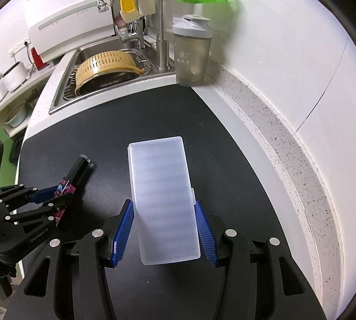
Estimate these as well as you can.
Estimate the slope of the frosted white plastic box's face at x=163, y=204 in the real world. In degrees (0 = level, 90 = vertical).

14°

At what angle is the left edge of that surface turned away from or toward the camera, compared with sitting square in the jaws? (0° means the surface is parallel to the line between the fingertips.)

2° away from the camera

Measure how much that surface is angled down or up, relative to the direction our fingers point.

29° up

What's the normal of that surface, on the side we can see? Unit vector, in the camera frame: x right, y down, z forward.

(0.06, -0.29, -0.96)

